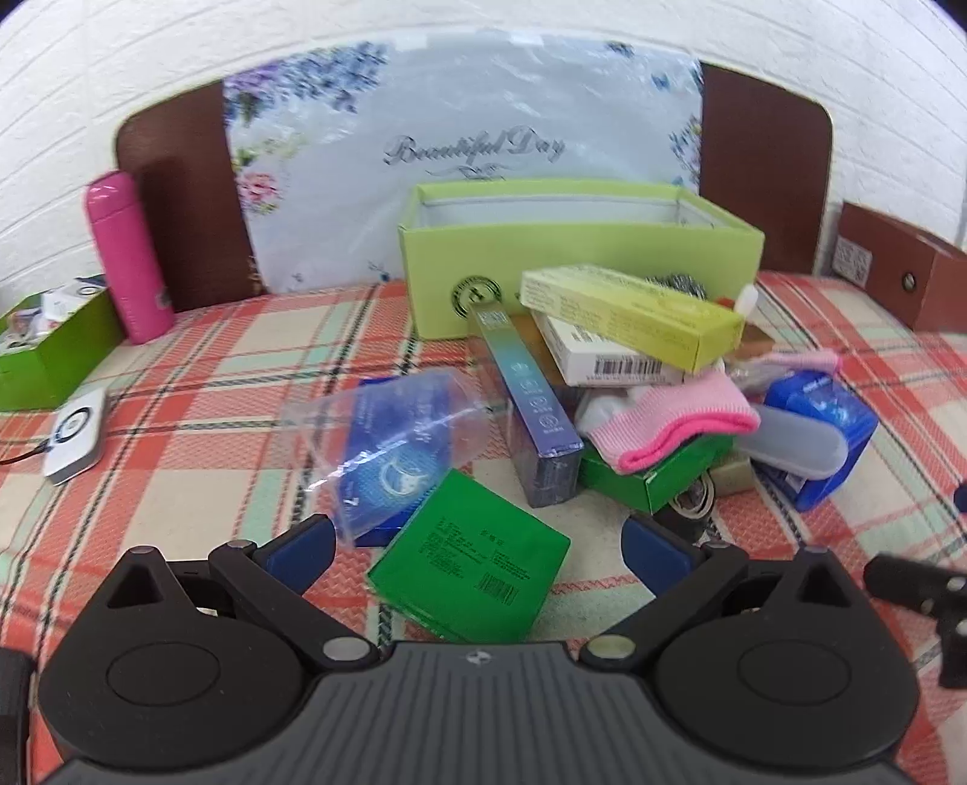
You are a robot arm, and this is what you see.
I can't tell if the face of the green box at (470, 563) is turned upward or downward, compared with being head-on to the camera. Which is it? upward
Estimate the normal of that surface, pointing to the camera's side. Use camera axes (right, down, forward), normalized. [0.26, -0.62, -0.74]
